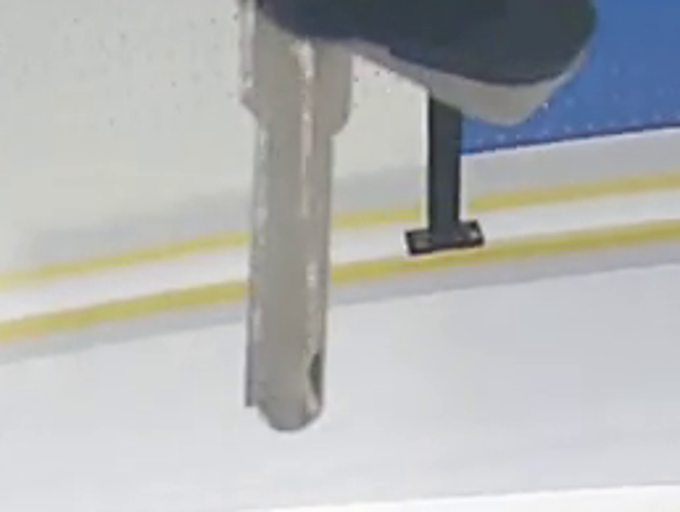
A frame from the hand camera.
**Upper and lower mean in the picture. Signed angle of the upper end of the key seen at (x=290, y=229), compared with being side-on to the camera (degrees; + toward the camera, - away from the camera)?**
-28

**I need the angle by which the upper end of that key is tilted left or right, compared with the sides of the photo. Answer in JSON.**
{"direction": "right", "degrees": 2}

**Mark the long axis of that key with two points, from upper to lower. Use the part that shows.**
(x=296, y=3) and (x=282, y=431)

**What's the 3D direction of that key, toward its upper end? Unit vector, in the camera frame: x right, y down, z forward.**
[0.00, -0.89, 0.46]

